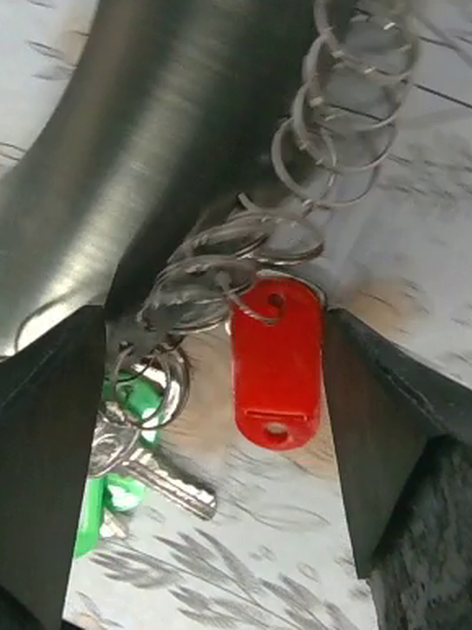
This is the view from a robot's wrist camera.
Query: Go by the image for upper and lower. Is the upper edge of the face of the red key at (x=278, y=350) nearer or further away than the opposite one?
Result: Nearer.
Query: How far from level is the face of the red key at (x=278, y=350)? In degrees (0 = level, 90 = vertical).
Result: 19°.
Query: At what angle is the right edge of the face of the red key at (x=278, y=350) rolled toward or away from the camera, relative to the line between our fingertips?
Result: Toward by 6°.
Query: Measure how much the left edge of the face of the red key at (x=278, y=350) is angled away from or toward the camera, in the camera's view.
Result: Away by 1°.
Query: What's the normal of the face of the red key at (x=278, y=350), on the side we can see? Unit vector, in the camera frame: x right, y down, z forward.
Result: x=-0.08, y=0.15, z=-0.98
